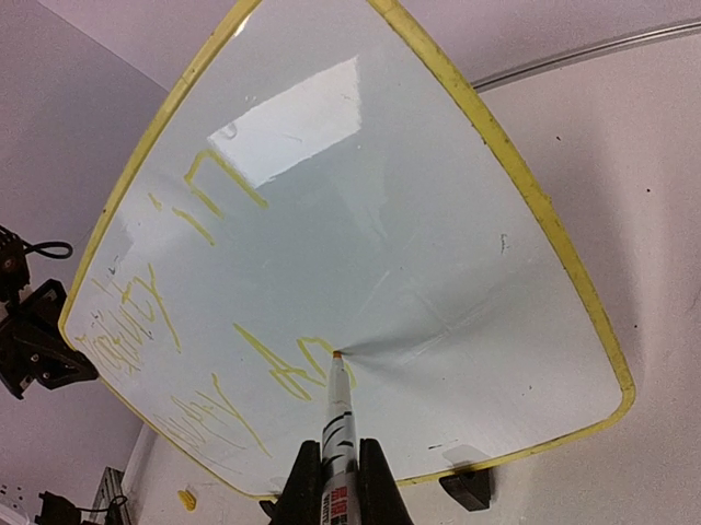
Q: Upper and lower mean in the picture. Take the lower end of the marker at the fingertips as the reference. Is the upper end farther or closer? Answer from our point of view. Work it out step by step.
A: Ends: upper (339, 351); lower (339, 524)
Axis, lower to upper (right, down, forward): (-0.03, -0.17, 0.99)
Result: farther
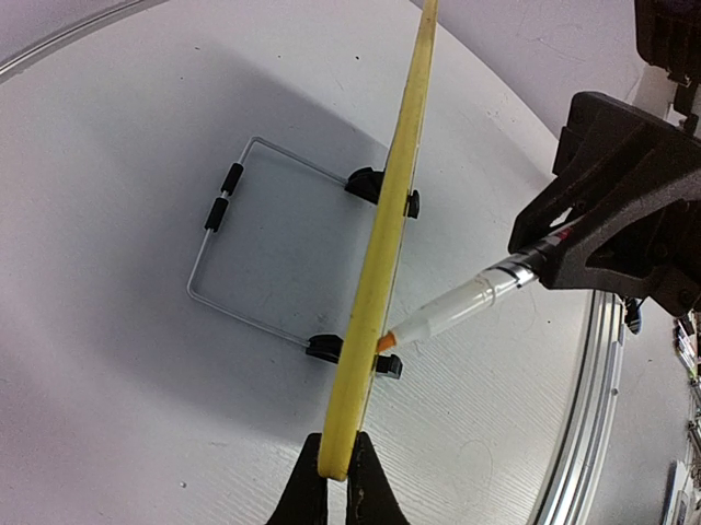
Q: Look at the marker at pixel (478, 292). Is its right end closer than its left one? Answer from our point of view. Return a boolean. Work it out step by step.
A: Ends: right (576, 227); left (377, 352)
Axis, left to right (right, down, forward): (0.87, -0.43, 0.24)
Result: false
